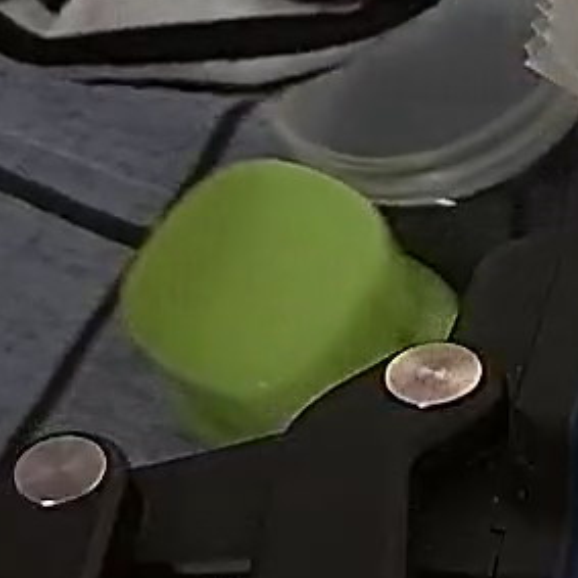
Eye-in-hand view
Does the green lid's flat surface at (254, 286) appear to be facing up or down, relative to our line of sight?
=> Up
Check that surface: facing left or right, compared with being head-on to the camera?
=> Left
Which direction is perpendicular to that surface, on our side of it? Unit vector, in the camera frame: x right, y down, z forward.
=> (-0.39, -0.54, -0.75)
